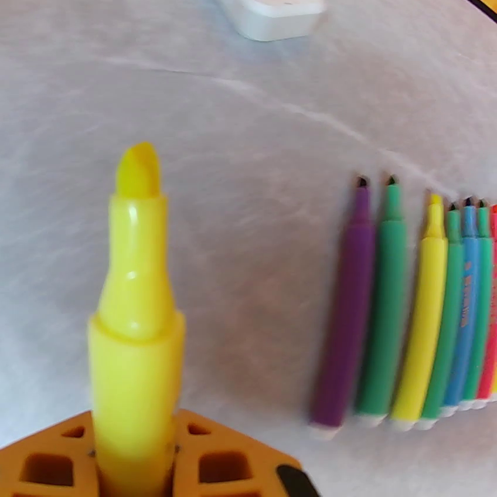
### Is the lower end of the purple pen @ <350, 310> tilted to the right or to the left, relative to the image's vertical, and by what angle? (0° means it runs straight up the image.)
9 deg left.

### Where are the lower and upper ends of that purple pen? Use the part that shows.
<320, 438> and <361, 177>

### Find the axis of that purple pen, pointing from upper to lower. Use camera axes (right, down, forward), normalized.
(-0.16, 0.96, -0.24)

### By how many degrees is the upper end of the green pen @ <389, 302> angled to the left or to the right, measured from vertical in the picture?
5 deg right.

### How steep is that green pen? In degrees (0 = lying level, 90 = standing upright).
1 deg.

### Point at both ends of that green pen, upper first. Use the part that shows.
<390, 176> and <369, 426>

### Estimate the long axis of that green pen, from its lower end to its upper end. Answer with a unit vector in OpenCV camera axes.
(0.10, -0.97, 0.21)

